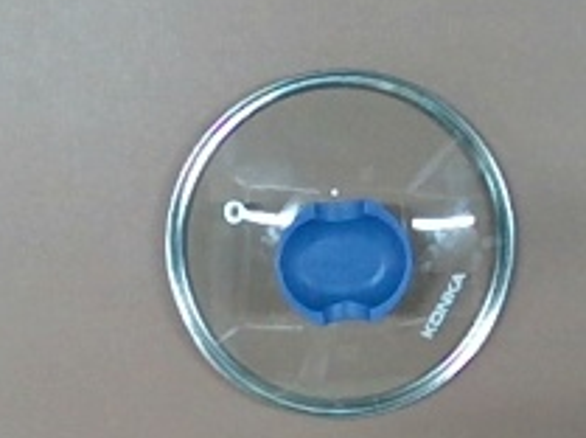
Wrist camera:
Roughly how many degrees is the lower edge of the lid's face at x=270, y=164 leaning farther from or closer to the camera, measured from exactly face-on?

2° farther

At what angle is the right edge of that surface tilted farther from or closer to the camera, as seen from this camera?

3° closer

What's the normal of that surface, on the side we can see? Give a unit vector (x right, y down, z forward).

x=-0.03, y=0.09, z=-1.00

